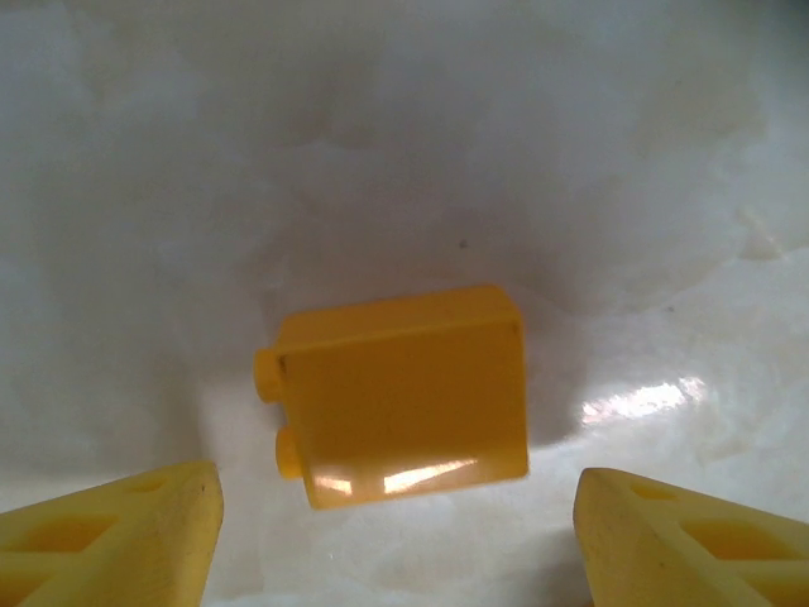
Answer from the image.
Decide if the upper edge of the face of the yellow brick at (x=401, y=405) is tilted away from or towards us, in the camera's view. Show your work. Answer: Normal (right, down, forward): x=0.08, y=0.33, z=-0.94
Result: Towards.
